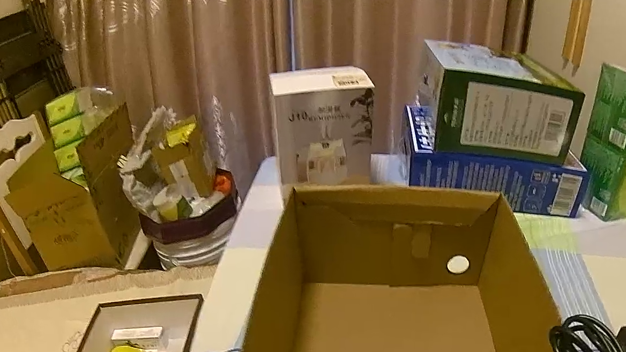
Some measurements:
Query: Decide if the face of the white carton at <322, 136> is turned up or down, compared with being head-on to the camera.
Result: Down
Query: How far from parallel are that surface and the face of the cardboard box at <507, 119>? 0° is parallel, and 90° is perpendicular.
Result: 14°
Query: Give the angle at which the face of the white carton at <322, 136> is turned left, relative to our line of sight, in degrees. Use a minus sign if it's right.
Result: -9
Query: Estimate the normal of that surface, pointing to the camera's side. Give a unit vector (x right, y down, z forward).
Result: (0.13, 0.45, -0.88)
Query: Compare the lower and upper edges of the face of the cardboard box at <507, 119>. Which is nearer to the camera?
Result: The upper edge
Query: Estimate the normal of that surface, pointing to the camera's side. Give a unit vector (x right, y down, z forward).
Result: (-0.12, 0.47, -0.88)
